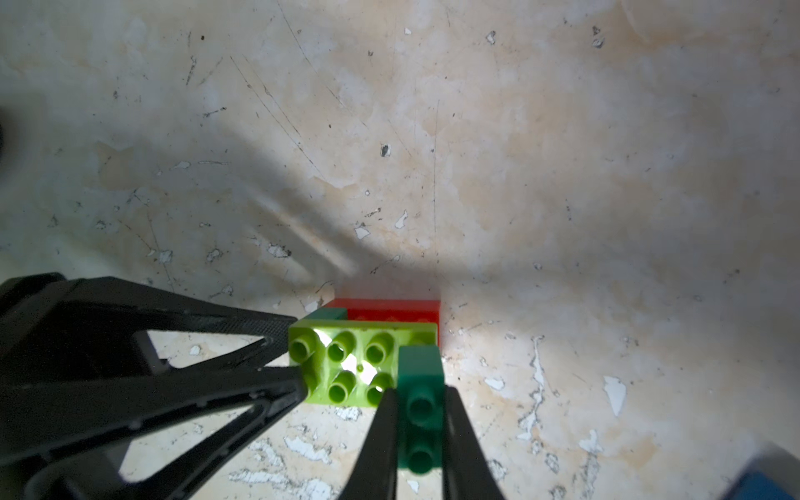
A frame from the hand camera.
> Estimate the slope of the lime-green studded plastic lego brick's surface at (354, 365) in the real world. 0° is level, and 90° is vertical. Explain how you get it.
Normal (right, down, forward): x=-0.15, y=0.07, z=-0.99
Up: x=-0.16, y=0.06, z=-0.99
Result: 1°.
